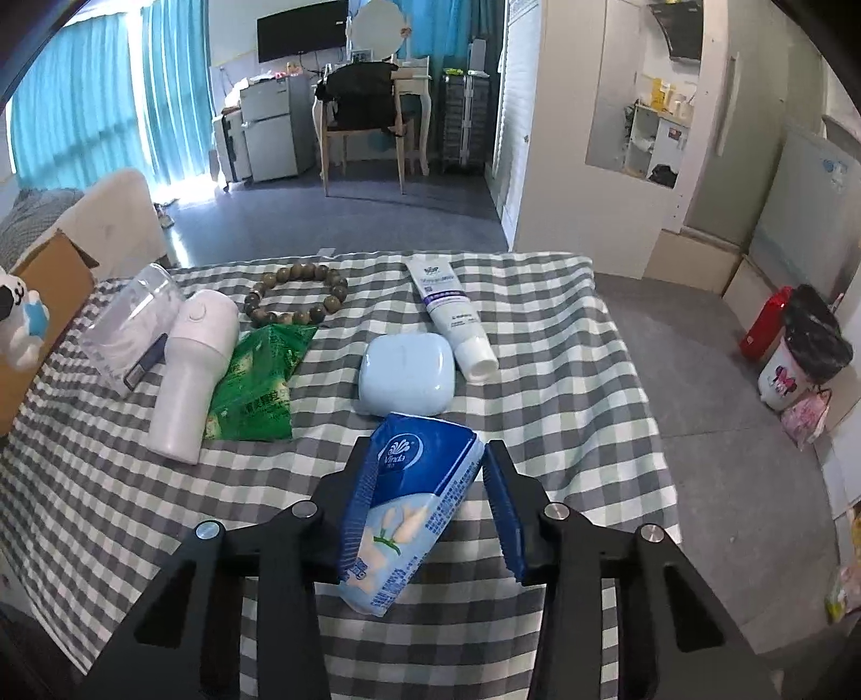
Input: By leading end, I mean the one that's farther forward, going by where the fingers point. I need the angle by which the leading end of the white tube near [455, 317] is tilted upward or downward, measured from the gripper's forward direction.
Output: 32° up.
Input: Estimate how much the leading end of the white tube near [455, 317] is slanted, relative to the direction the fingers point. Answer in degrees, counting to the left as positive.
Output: 17
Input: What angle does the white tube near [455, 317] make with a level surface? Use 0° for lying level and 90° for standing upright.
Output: 3°.
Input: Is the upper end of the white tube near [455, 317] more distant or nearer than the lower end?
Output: More distant.
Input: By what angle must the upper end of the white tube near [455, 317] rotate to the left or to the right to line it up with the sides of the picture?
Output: Turn it 27° right.
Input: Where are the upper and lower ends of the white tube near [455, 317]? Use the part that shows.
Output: [423, 253] and [486, 381]
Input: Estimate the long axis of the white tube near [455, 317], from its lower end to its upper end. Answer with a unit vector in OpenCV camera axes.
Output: [-0.25, -0.68, 0.69]
